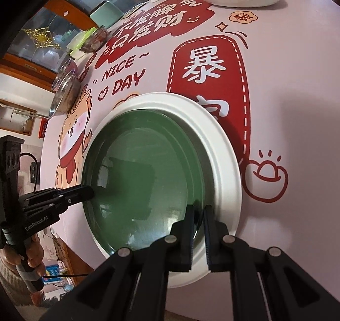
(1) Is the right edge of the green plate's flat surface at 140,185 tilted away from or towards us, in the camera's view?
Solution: Towards us
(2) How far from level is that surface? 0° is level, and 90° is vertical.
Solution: 0°
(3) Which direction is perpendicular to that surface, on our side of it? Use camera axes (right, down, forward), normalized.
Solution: x=-0.48, y=-0.13, z=-0.87
